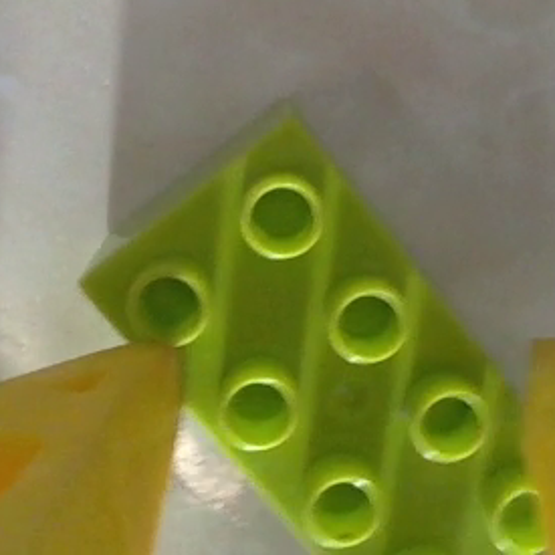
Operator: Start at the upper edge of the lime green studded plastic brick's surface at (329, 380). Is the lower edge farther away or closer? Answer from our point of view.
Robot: farther away
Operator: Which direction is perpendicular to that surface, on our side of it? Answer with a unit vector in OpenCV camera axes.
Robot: (0.03, 0.32, -0.95)
